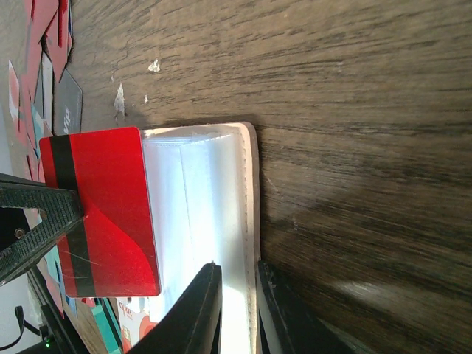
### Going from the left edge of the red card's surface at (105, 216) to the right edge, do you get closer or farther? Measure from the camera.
Closer

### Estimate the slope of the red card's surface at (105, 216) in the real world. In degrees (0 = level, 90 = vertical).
35 degrees

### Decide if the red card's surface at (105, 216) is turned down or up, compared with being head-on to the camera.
Down

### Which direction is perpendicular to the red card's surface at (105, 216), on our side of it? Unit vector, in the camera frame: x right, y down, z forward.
[-0.17, 0.15, -0.97]

